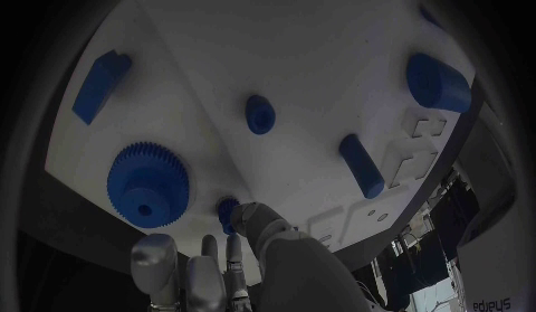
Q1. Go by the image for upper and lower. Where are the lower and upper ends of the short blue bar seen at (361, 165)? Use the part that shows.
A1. (378, 194) and (343, 138)

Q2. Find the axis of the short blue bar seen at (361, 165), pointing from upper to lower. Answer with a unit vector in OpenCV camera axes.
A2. (0.30, 0.60, -0.74)

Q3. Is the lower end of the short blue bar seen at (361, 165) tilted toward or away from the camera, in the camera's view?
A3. toward the camera

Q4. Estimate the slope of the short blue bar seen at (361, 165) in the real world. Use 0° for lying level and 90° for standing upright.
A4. 88 deg

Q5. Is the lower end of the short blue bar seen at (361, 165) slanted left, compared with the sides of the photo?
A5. no

